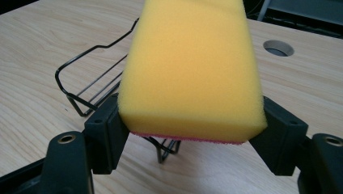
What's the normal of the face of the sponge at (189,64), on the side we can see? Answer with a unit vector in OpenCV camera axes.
x=0.05, y=-0.44, z=-0.90
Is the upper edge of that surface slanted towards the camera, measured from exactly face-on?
No.
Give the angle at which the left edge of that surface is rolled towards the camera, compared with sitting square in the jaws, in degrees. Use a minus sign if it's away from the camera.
2
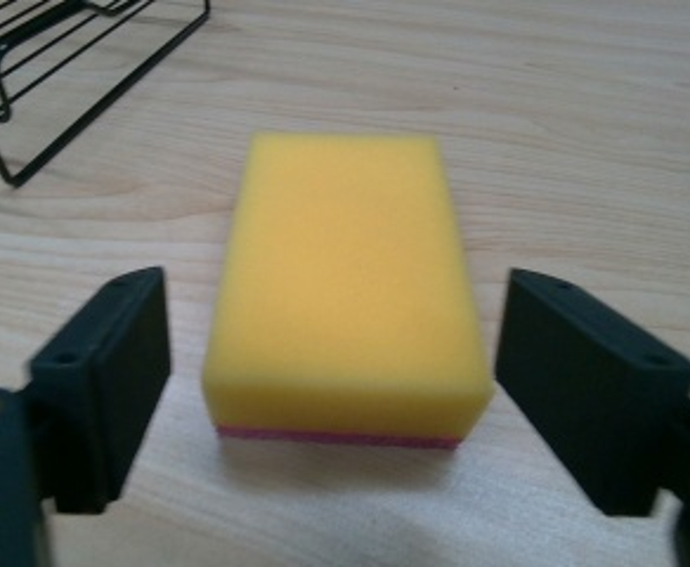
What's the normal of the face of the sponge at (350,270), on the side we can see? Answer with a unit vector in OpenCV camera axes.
x=0.07, y=-0.66, z=-0.75
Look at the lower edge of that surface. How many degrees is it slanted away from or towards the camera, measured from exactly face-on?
43 deg towards the camera.
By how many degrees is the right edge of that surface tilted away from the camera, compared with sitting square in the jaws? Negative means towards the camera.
-1
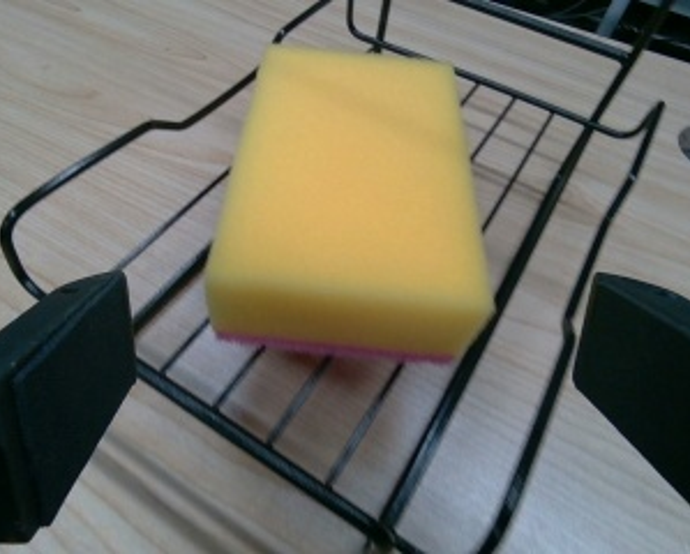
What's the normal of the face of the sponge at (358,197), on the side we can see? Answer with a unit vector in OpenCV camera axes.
x=0.11, y=-0.58, z=-0.81
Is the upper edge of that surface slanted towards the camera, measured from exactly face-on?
No.
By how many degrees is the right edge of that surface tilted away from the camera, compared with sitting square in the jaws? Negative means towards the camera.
3
